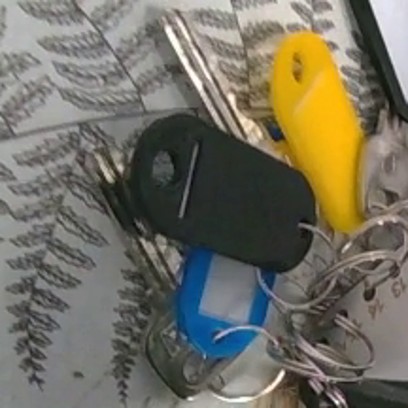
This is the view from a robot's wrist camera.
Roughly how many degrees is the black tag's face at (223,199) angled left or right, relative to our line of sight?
right by 40°
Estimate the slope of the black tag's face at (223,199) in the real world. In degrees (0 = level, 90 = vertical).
2°
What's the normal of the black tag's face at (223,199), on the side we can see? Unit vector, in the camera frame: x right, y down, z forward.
x=0.62, y=0.08, z=-0.78
